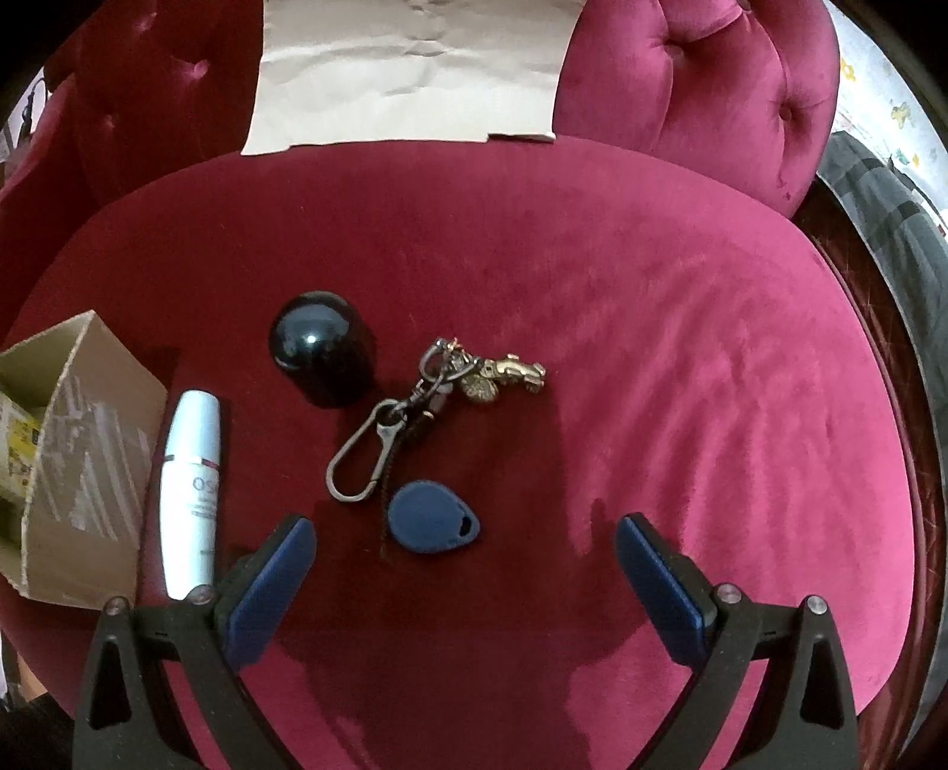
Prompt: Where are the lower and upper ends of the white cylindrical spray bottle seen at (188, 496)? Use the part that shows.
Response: (191, 601) and (201, 391)

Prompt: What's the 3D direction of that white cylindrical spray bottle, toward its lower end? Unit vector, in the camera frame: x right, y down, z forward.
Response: x=0.13, y=0.88, z=-0.45

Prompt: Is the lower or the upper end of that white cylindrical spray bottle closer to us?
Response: Lower.

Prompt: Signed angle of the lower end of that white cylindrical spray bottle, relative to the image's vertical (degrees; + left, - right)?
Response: 3

